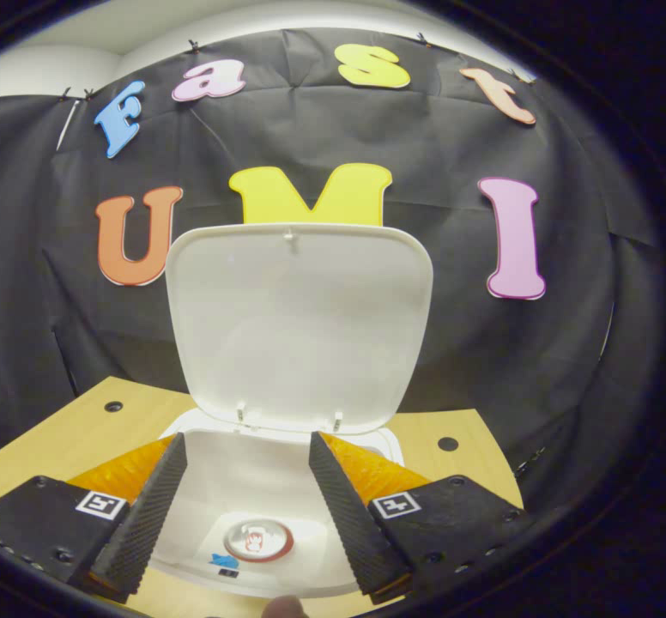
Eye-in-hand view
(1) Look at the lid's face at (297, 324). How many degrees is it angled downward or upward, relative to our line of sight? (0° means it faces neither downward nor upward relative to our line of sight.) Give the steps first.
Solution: Normal (right, down, forward): x=0.06, y=0.31, z=-0.95
Result: 22 degrees down
